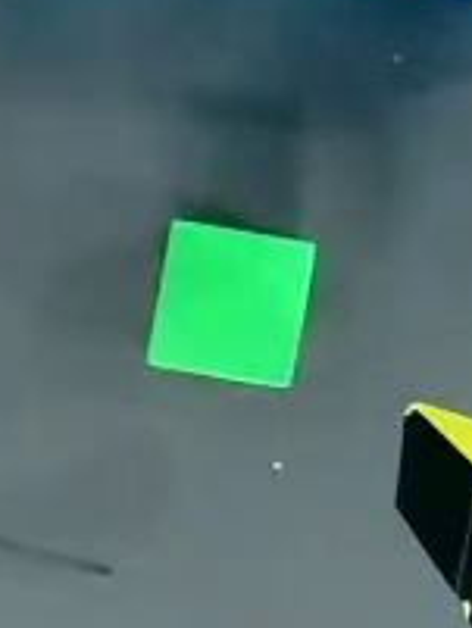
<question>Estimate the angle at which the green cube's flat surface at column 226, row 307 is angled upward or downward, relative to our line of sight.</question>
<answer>down by 4°</answer>
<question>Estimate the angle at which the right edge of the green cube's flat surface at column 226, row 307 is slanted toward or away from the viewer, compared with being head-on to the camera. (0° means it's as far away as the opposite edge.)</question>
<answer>away by 2°</answer>
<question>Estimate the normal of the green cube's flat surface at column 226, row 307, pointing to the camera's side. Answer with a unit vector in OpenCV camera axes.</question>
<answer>(0.04, 0.08, -1.00)</answer>
